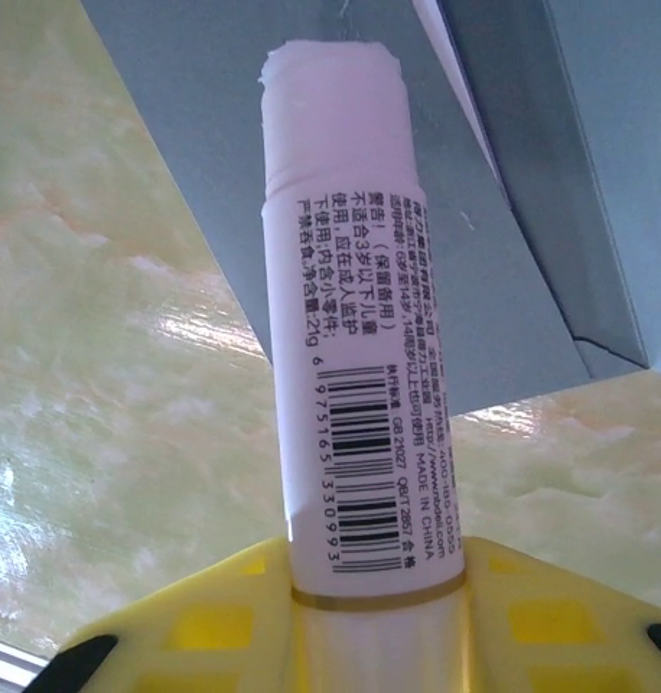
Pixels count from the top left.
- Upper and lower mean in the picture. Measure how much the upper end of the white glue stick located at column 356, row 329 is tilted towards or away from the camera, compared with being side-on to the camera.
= 10° away
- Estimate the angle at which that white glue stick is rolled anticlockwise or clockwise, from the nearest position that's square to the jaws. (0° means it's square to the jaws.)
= 4° anticlockwise
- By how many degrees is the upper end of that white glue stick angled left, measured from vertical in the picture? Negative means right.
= 5
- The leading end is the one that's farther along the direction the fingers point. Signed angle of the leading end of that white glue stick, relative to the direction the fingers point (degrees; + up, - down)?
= 59
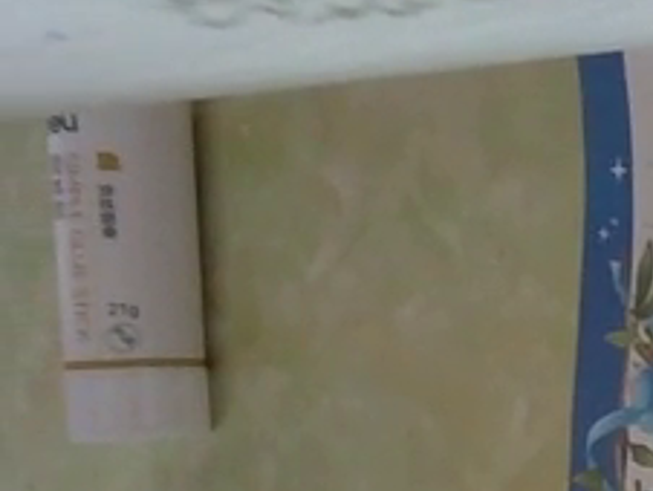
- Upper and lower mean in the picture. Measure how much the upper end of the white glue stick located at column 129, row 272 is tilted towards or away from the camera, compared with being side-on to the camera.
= 5° away
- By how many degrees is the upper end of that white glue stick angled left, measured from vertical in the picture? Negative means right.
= 4
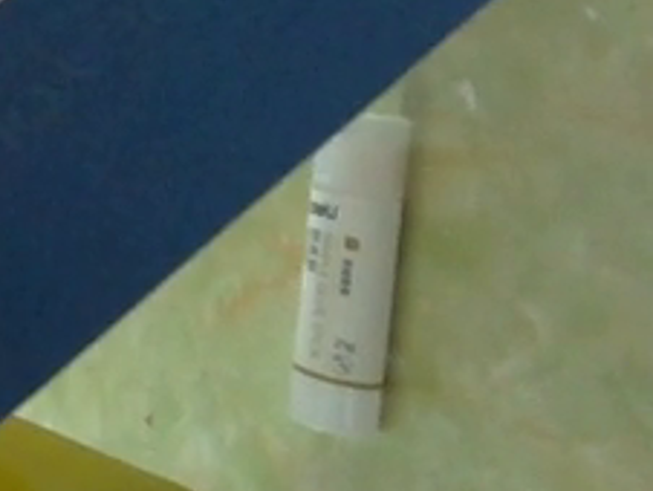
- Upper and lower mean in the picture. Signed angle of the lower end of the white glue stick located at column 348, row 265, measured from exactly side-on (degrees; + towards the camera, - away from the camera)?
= -5
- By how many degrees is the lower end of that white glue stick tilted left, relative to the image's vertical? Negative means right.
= 5
